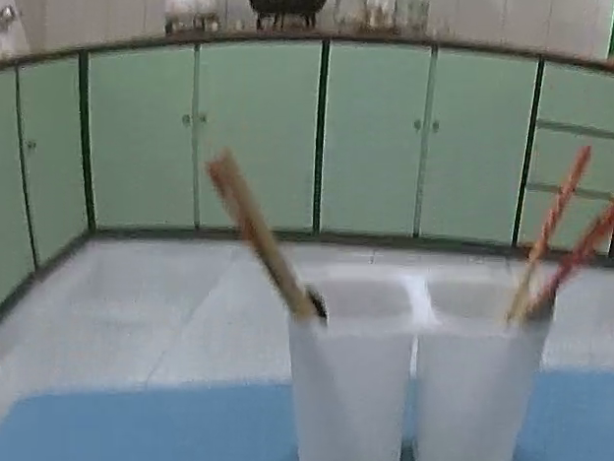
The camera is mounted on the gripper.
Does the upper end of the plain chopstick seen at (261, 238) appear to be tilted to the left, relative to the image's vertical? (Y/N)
Y
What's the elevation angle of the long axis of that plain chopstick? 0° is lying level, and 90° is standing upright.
62°
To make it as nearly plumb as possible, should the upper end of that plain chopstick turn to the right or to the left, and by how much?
turn it to the right by 26°
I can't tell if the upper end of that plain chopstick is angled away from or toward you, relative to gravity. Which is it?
toward me
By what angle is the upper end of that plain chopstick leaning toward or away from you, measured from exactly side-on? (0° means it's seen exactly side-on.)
toward me by 28°
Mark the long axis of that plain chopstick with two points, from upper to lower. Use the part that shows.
(215, 156) and (308, 320)
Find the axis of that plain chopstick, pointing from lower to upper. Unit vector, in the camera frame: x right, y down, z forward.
(-0.40, -0.77, -0.49)
